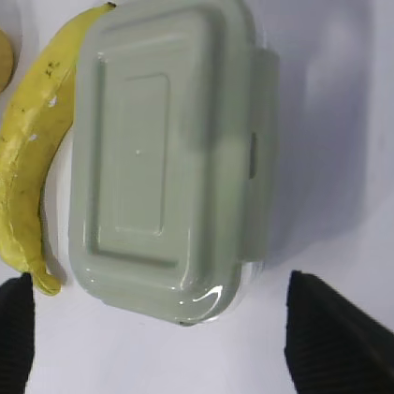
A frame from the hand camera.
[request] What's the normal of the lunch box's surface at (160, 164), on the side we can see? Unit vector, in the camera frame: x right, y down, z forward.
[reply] x=-0.56, y=-0.02, z=-0.83
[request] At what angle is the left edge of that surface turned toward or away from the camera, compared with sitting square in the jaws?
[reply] away by 40°
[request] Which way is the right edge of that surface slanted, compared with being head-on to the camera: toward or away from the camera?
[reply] toward
